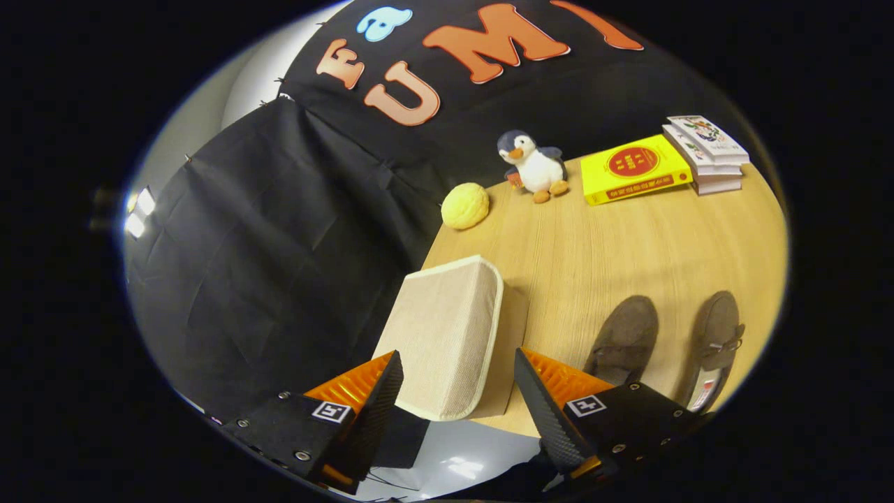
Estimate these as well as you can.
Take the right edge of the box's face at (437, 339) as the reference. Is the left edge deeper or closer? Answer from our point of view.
Deeper.

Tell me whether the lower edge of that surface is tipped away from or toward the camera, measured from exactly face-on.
Toward.

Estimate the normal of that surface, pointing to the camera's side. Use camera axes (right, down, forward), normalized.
(-0.68, -0.53, -0.51)

